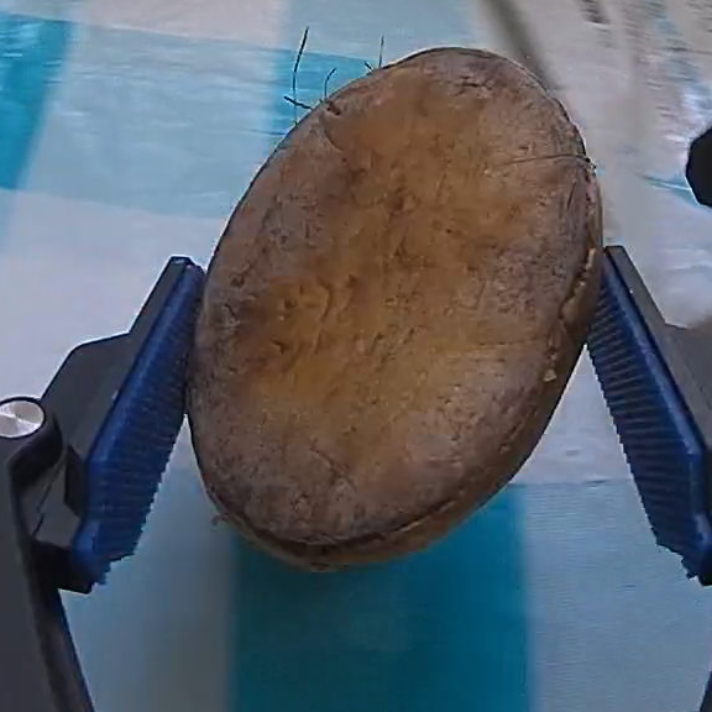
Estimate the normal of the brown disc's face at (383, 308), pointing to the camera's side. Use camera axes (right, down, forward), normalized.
(-0.21, -0.39, -0.90)
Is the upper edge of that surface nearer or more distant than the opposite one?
More distant
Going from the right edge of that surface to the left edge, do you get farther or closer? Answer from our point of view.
Farther
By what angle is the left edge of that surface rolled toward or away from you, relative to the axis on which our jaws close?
10 deg away
